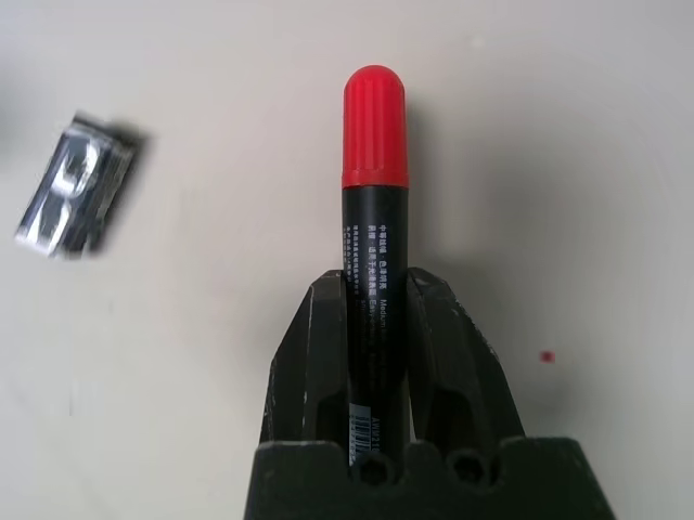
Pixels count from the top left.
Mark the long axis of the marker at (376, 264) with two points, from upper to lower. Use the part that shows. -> (372, 65) and (379, 464)
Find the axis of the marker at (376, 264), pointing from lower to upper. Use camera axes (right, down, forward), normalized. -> [-0.01, -1.00, 0.06]
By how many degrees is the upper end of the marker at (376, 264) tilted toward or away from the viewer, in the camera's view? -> away by 3 deg
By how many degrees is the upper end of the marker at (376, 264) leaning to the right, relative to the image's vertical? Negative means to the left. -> -1
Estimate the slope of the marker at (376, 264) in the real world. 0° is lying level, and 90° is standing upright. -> 4 deg
